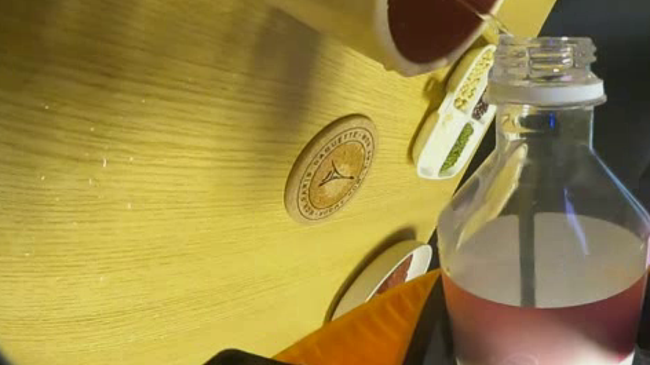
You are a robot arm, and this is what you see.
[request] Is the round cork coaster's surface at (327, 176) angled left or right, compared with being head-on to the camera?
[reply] right
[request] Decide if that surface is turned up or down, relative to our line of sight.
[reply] down
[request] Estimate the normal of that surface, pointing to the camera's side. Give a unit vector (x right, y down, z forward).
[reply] (0.71, 0.47, -0.52)
